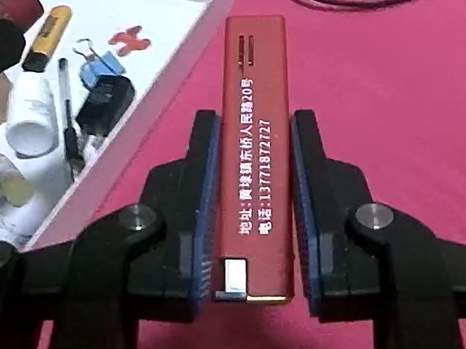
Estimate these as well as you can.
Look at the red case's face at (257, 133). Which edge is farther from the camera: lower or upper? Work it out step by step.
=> Normal (right, down, forward): [-0.06, -0.36, -0.93]
Result: upper
